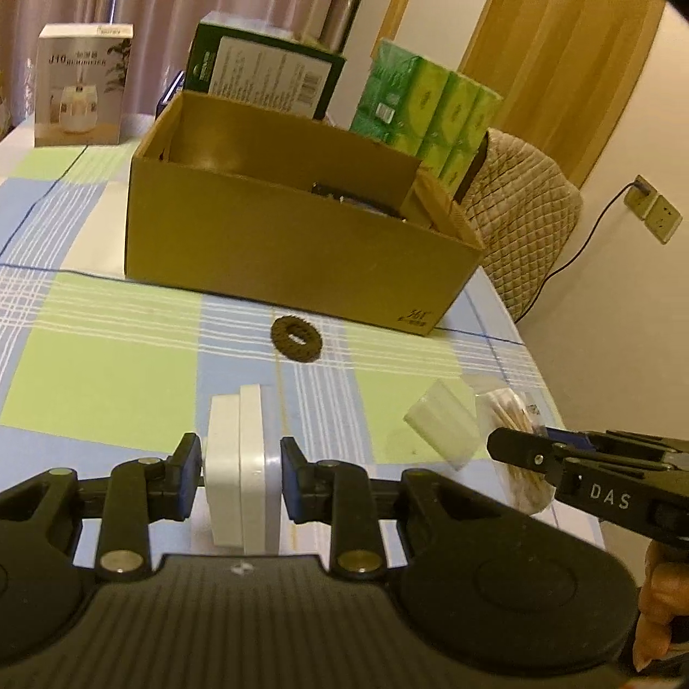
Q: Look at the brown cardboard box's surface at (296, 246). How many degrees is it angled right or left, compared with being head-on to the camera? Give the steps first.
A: Normal (right, down, forward): x=0.12, y=0.77, z=-0.62
Result: 4 deg right
